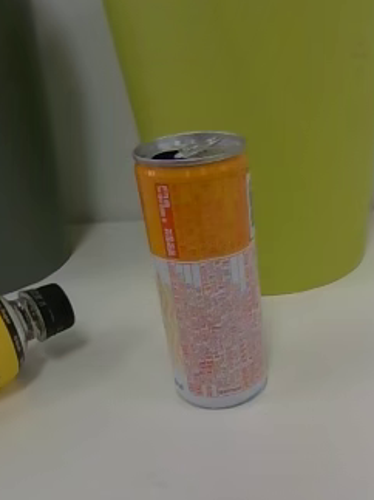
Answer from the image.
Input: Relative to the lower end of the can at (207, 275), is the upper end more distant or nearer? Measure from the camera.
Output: Nearer.
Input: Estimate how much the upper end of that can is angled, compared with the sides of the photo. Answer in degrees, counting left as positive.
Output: 9
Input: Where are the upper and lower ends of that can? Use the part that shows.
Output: (186, 133) and (228, 407)
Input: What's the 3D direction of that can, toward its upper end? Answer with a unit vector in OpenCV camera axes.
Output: x=-0.14, y=-0.91, z=-0.38
